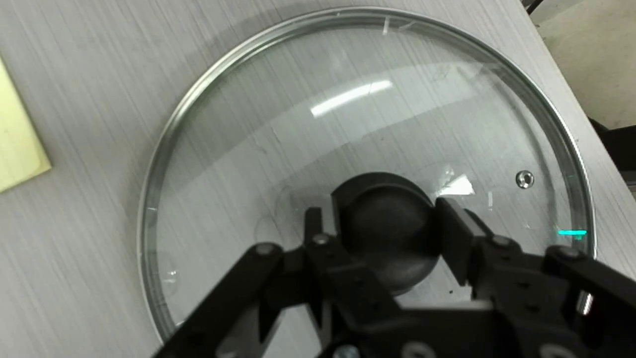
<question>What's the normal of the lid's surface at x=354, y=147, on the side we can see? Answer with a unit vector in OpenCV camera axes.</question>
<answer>(0.02, -0.05, -1.00)</answer>
